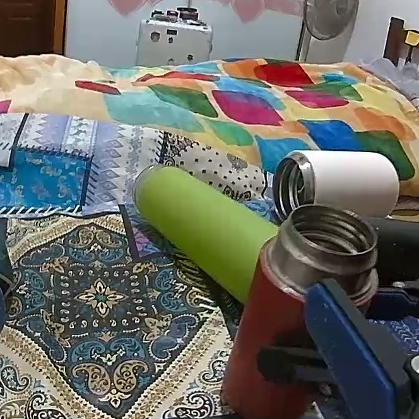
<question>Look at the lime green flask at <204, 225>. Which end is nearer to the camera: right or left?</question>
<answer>right</answer>
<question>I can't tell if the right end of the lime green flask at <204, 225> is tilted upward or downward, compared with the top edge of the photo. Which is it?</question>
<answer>down</answer>
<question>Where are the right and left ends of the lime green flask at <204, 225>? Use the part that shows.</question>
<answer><266, 276> and <141, 174></answer>
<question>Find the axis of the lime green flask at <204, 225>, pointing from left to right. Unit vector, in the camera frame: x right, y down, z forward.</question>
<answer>(0.62, 0.47, -0.64)</answer>
